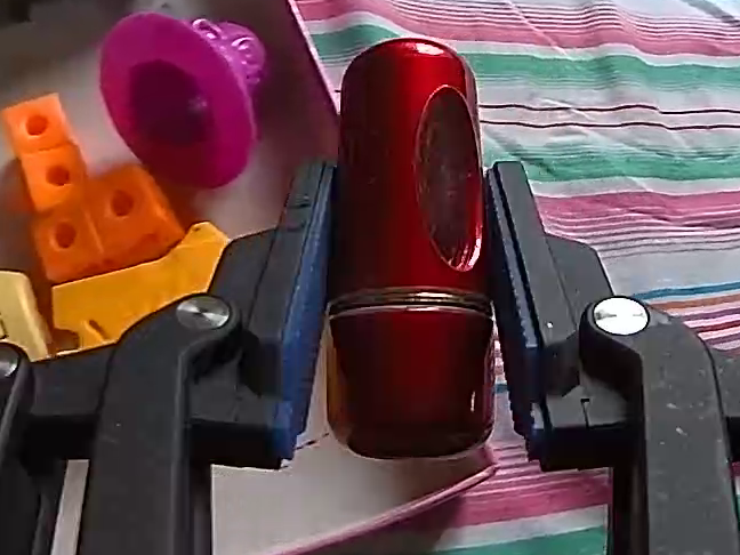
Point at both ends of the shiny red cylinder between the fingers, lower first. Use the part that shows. column 405, row 459 and column 412, row 39
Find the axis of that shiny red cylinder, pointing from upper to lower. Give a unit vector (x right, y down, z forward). [-0.04, 0.99, -0.14]
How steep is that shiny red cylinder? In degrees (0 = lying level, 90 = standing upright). 14 deg
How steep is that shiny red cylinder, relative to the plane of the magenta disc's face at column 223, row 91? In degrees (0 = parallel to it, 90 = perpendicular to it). 46 deg
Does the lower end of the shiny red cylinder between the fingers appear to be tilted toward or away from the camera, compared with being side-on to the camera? toward
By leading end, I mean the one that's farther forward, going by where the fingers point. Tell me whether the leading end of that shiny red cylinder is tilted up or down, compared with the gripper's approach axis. up
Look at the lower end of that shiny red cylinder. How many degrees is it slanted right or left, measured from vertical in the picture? 1 deg left
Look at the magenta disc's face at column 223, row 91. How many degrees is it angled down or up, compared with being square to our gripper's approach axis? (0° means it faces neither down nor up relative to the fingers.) 2 deg down
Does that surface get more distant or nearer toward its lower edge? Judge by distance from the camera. more distant
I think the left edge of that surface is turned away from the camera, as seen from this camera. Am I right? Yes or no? yes
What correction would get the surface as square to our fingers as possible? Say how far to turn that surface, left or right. turn it 19 deg right
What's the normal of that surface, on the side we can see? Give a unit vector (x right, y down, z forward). [-0.36, 0.61, -0.71]
